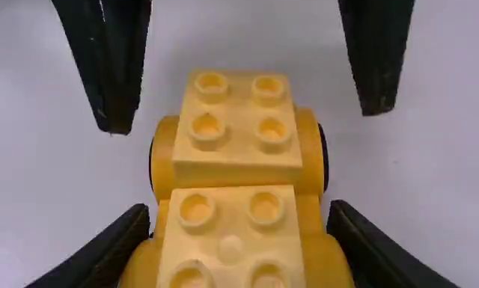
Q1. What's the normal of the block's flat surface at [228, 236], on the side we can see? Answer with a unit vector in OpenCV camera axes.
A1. [-0.04, -0.57, -0.82]

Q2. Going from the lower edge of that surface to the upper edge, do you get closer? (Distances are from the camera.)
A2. nope

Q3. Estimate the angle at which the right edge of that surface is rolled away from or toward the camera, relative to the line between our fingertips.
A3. 1 degree toward

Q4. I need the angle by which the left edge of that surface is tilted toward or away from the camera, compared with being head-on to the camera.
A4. 4 degrees away

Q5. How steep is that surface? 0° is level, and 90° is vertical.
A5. 5 degrees

